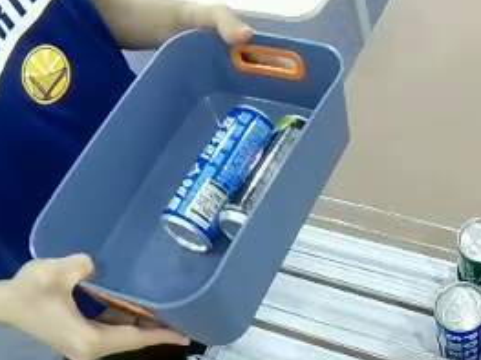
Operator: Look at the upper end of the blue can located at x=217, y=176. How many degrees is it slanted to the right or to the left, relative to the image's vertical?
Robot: 31 deg to the right
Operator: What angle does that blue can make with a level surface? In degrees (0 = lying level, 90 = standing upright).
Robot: 4 deg
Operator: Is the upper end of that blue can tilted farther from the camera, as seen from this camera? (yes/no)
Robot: yes
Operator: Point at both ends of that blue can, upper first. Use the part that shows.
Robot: x=258, y=110 and x=177, y=243
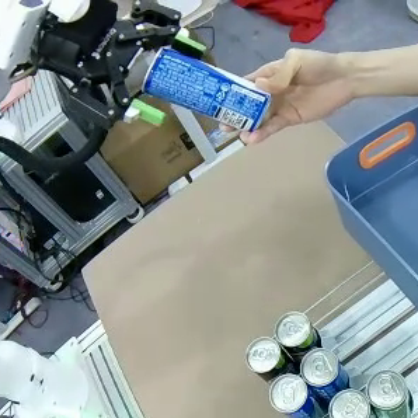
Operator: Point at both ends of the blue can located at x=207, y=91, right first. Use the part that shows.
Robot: x=264, y=115 and x=149, y=68
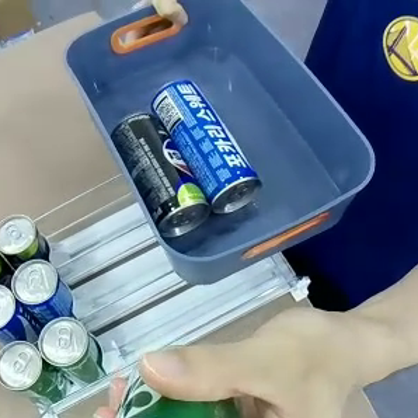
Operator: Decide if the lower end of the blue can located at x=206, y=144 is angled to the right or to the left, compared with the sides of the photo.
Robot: to the right
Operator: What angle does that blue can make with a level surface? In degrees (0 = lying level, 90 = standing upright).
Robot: 0 deg
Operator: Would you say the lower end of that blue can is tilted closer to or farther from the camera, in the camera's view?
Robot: closer to the camera
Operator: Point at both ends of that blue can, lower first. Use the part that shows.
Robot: x=243, y=206 and x=168, y=83
